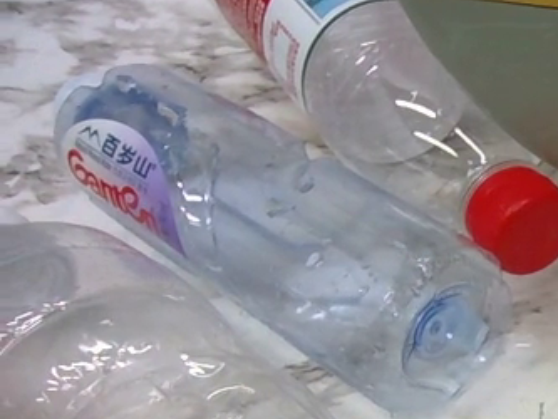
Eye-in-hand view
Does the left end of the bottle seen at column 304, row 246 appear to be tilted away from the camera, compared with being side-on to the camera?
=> yes
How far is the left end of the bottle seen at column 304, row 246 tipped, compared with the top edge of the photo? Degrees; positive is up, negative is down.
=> 35
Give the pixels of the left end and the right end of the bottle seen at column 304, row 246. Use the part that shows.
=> column 69, row 82 and column 479, row 368
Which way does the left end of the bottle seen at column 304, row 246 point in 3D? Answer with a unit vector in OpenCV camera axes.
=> x=-0.61, y=-0.46, z=0.65
